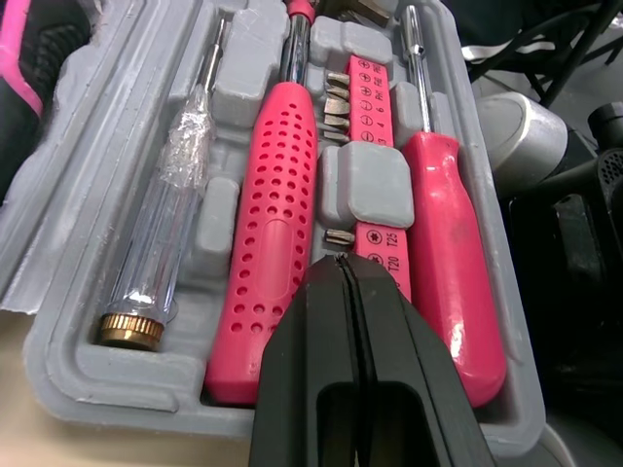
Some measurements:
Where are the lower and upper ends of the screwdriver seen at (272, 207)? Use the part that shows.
(240, 405) and (306, 0)
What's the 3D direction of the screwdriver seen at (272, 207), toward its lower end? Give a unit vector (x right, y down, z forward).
[-0.08, 0.85, -0.52]
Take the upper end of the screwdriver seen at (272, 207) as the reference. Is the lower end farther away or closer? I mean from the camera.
Closer
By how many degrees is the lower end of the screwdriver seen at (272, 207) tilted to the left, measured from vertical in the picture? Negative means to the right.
9
